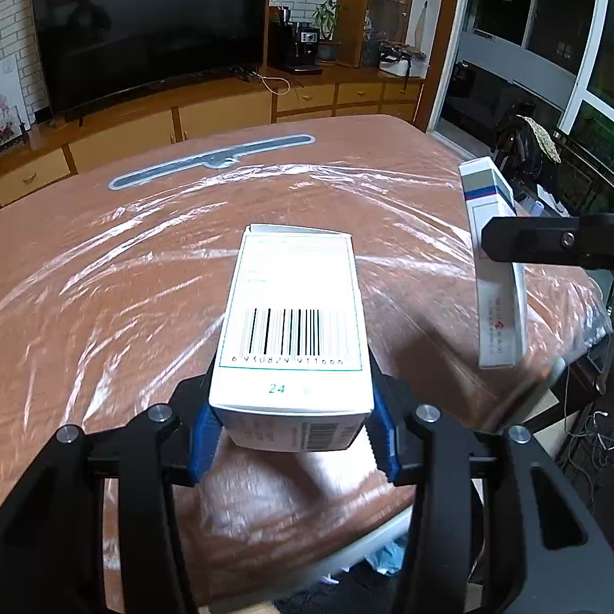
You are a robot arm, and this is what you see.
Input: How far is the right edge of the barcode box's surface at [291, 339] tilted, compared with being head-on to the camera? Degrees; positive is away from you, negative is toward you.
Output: 2
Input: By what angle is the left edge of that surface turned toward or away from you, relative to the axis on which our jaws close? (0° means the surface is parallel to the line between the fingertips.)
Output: Toward by 1°
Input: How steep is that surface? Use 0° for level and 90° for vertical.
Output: 2°
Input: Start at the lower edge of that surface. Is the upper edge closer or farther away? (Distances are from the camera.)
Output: Farther away
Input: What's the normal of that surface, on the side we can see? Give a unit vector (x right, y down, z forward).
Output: x=0.07, y=-0.59, z=-0.80
